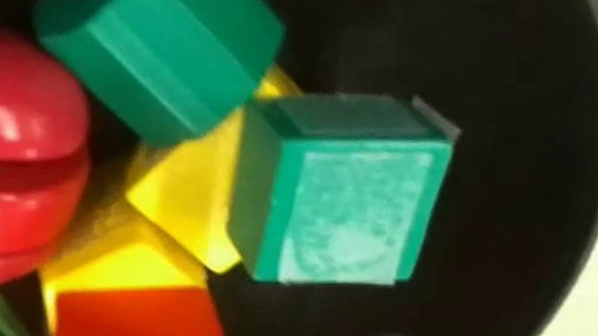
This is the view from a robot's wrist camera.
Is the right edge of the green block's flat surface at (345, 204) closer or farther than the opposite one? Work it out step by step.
Normal (right, down, forward): x=0.20, y=0.44, z=-0.88
Result: farther
